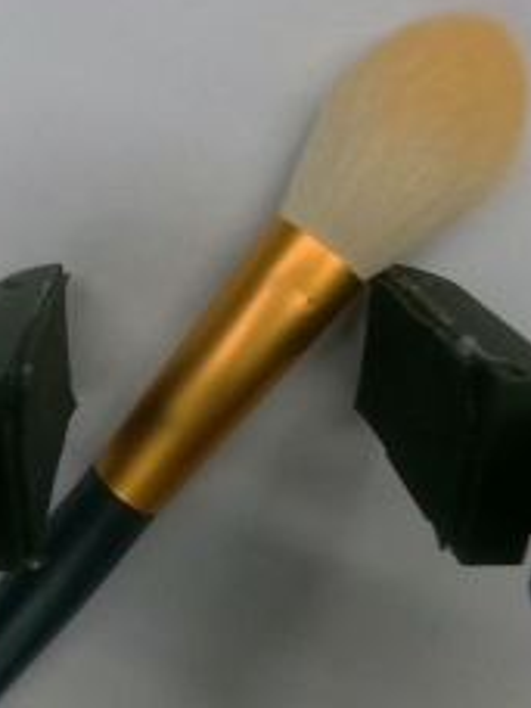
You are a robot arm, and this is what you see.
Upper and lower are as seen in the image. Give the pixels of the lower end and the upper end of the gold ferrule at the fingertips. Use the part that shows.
<120, 497> and <321, 243>

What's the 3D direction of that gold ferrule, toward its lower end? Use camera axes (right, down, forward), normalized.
x=-0.62, y=0.78, z=0.10

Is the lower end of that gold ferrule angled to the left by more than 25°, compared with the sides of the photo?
yes

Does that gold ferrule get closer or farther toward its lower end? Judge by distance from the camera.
farther

